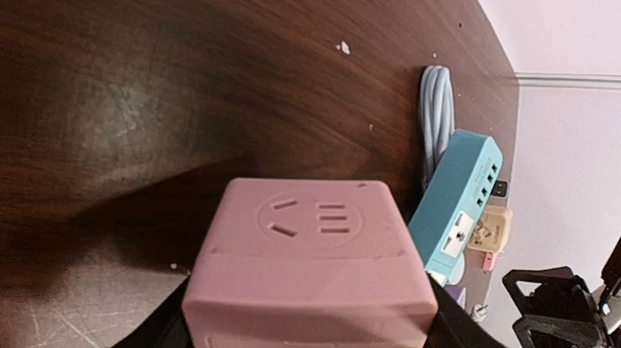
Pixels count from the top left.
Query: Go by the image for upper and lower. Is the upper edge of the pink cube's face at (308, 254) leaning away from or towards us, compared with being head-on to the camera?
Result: Away from us
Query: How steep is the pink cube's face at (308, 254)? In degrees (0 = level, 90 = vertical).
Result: 79 degrees
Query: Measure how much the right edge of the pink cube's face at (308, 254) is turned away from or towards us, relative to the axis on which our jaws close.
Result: 2 degrees away from us
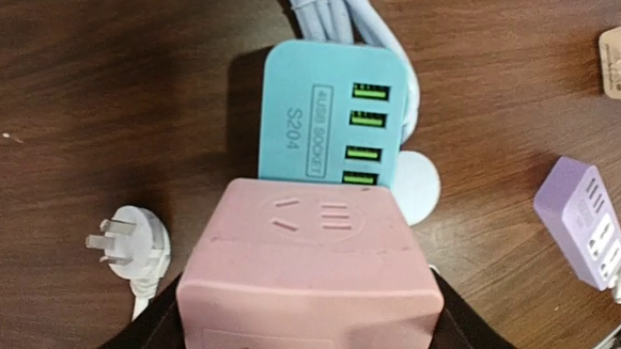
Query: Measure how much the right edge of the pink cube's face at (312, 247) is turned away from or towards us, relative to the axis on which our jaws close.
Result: 4 degrees away from us
